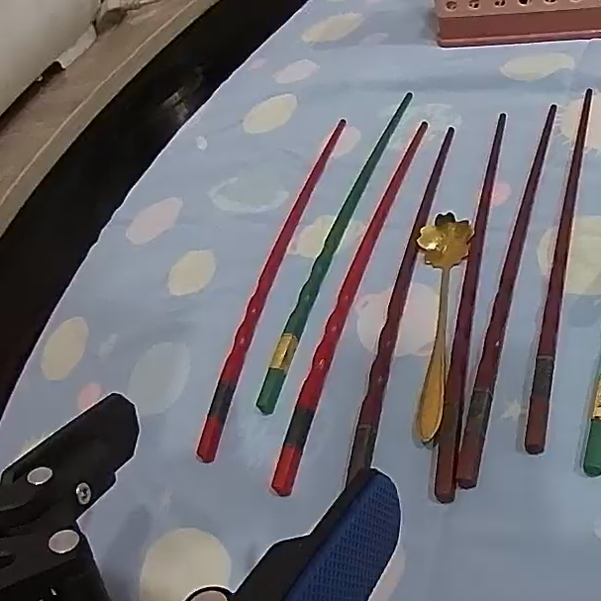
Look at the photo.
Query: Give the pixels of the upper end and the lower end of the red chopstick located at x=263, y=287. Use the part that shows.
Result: x=343, y=120 and x=203, y=461
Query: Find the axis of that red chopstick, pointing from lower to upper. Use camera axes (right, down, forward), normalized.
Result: (0.30, -0.78, 0.54)
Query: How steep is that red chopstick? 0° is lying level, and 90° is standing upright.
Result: 0°
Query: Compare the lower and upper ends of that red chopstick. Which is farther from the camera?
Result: Upper
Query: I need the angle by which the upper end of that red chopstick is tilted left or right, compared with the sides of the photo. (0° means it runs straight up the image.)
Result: Right by 22°
